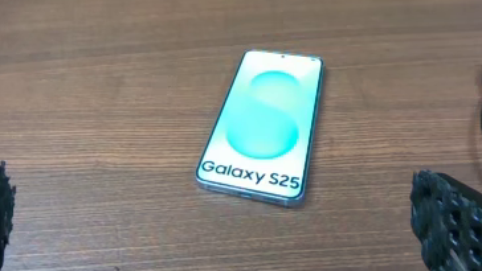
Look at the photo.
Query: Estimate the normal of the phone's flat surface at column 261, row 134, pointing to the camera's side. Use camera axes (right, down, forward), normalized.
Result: x=-0.02, y=-0.69, z=-0.73
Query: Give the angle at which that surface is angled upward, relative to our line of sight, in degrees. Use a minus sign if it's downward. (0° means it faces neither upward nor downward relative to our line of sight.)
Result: 44
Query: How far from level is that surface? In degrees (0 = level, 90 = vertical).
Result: 0°.
